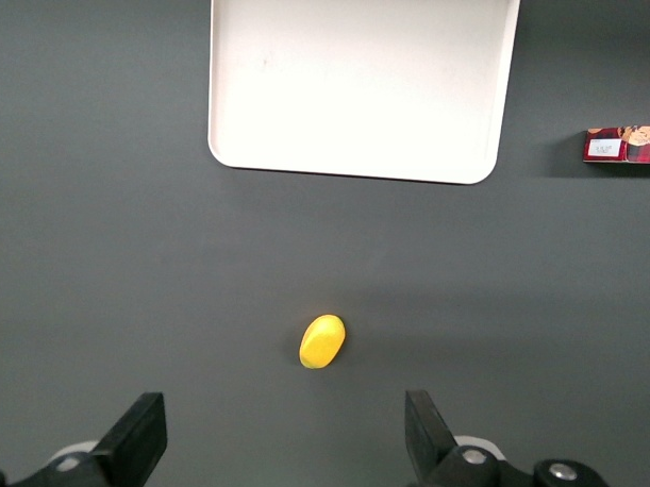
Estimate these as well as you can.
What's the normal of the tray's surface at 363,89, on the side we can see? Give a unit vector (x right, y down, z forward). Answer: [0.00, 0.17, -0.99]
